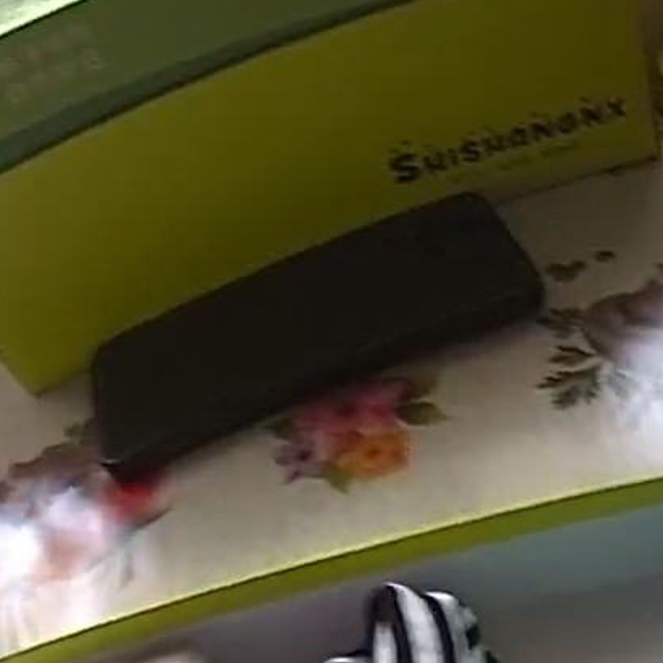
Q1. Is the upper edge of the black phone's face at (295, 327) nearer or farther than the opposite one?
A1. Farther.

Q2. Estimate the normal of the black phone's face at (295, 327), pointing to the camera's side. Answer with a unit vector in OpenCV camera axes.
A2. x=-0.32, y=-0.72, z=-0.62

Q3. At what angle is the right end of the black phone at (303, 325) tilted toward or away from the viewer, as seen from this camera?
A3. Toward by 1 deg.

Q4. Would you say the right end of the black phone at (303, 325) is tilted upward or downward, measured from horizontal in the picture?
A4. Up.

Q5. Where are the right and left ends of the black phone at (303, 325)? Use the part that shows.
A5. (526, 236) and (86, 430)

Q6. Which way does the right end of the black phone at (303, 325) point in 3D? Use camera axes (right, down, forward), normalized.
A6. x=0.91, y=-0.41, z=0.00

